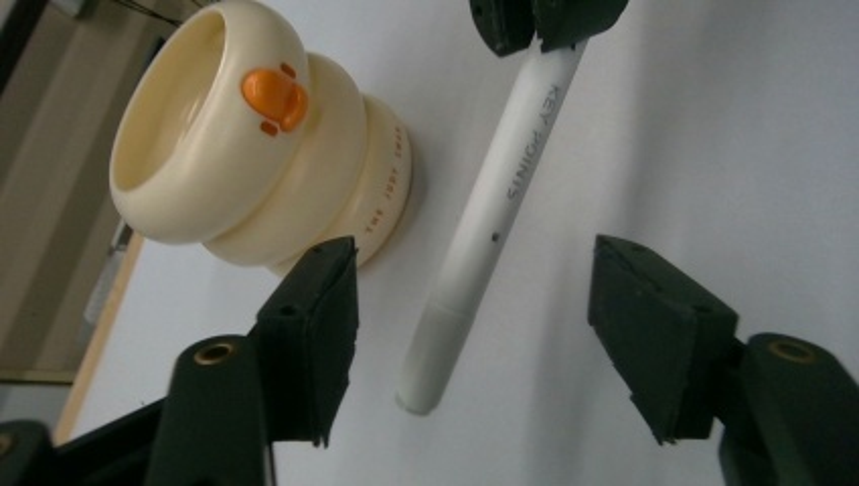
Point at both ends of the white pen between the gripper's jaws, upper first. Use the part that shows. [561, 33] and [410, 411]
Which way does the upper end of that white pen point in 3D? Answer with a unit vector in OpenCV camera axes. x=0.37, y=-0.93, z=-0.01
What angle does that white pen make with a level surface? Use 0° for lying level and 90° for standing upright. 5 degrees
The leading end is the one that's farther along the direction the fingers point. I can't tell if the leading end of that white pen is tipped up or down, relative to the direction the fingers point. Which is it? up
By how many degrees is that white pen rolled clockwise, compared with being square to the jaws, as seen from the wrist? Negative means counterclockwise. 23
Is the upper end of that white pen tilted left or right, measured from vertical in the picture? right
